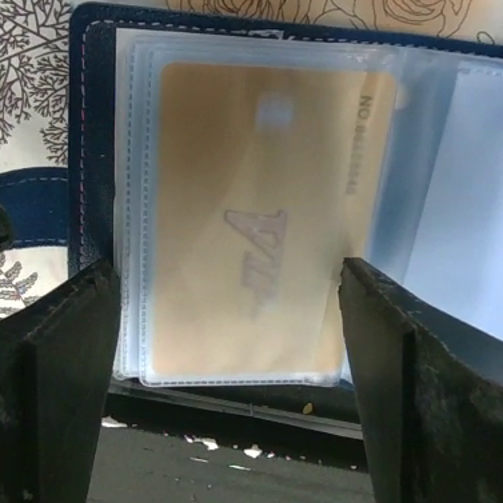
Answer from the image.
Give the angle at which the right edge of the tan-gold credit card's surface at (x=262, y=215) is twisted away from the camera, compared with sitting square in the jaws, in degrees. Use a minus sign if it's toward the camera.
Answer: 7
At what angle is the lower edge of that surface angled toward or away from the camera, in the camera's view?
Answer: 25 degrees away from the camera
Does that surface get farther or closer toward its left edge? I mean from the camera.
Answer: closer
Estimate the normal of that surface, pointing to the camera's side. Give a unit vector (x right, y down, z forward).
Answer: (0.14, 0.48, -0.87)
